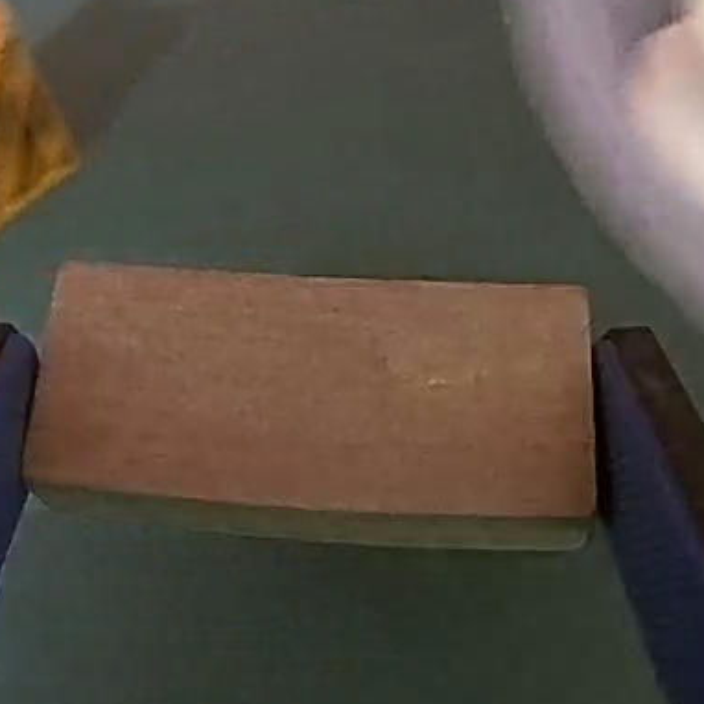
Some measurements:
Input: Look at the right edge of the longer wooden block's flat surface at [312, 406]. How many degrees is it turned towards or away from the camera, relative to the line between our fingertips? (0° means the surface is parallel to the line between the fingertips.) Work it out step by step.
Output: Normal (right, down, forward): x=-0.03, y=-0.31, z=-0.95
Line between the fingertips: x=1.00, y=0.00, z=0.04
Result: 4° towards the camera
